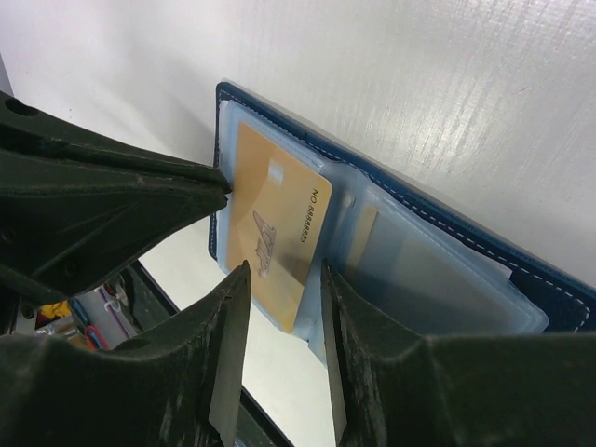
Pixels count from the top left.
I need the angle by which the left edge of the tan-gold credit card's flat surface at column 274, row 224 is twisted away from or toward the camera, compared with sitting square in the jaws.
46 degrees away from the camera.
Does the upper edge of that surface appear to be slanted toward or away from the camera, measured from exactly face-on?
Toward the camera.
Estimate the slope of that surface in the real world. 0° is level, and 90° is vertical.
3 degrees.
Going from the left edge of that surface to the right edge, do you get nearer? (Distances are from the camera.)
Yes.
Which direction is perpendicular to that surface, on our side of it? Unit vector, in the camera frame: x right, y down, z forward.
x=-0.72, y=0.30, z=-0.62
